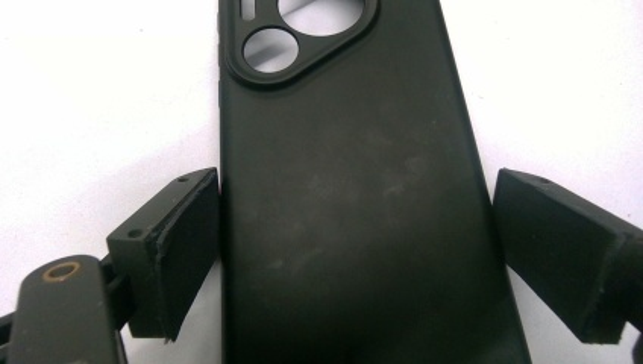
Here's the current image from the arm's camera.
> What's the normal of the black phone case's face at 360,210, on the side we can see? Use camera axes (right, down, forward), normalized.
(-0.02, -0.23, -0.97)
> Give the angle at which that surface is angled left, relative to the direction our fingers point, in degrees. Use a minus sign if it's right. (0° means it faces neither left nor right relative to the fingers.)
2
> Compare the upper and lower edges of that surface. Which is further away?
Upper.
